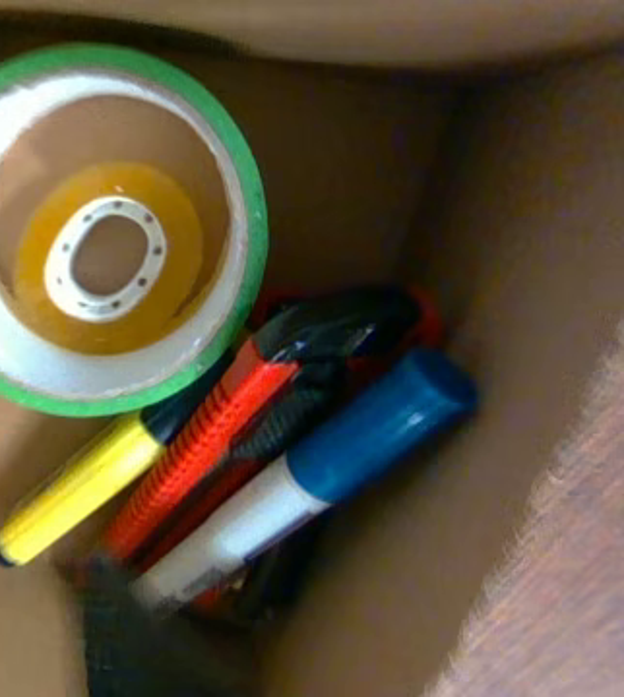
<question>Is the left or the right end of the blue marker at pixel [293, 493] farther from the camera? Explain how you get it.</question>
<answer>Ends: right [459, 368]; left [143, 604]
Axis, left to right (right, down, forward): x=0.58, y=-0.63, z=-0.51
Result: The left end</answer>
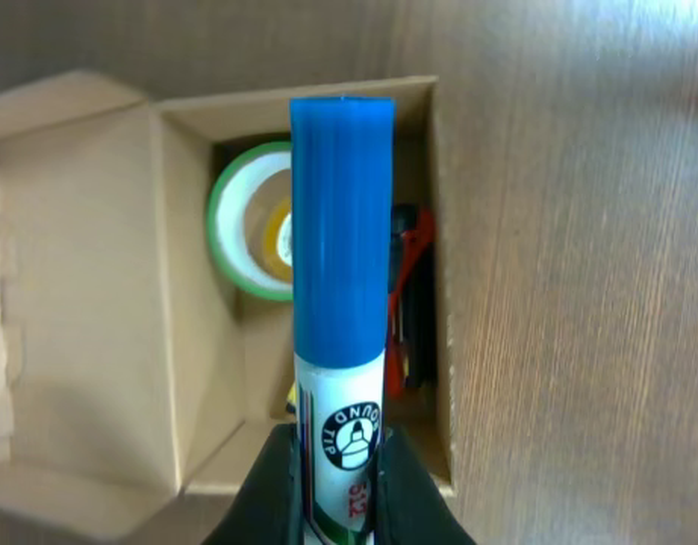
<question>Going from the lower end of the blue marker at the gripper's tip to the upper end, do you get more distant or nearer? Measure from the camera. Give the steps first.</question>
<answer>Ends: upper [346, 98]; lower [337, 543]
Axis, lower to upper (right, down, forward): x=0.02, y=-0.98, z=-0.22
Result: Nearer</answer>
